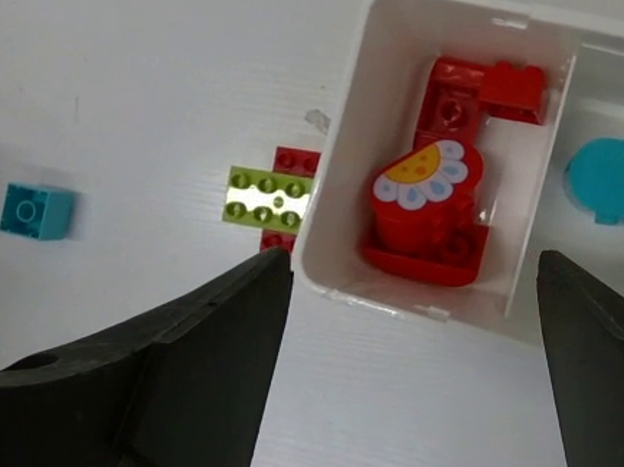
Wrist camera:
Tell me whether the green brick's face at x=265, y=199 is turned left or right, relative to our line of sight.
left

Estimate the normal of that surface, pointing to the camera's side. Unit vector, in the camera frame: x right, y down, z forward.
(-0.35, 0.01, -0.94)

